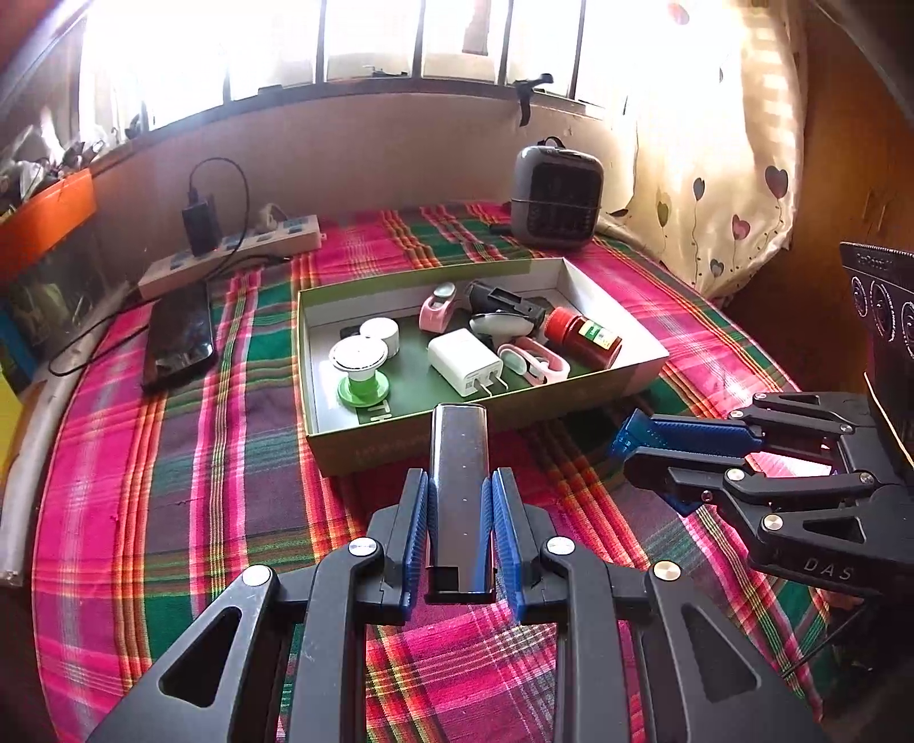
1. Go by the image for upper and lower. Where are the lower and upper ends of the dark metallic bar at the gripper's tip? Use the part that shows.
(460, 603) and (456, 404)
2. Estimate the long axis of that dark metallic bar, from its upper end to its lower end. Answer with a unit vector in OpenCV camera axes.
(0.02, 0.67, -0.74)
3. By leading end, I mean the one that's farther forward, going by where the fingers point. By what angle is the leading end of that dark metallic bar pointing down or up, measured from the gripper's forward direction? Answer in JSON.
{"direction": "up", "degrees": 30}
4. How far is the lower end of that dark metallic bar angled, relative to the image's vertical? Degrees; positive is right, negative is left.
1
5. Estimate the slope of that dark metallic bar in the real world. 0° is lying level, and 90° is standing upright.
1°
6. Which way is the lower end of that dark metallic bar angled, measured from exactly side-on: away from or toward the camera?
Toward
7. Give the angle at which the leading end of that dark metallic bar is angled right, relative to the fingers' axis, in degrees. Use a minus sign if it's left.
-1
